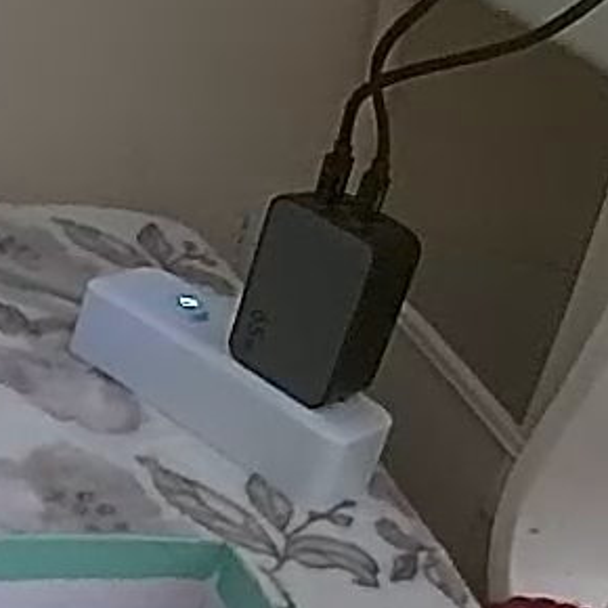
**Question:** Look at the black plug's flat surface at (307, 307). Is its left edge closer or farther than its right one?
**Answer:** farther

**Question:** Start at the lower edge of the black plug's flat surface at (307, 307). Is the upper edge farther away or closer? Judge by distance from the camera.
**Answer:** closer

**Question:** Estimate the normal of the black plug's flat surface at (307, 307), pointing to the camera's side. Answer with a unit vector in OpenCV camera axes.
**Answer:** (-0.46, 0.19, -0.87)

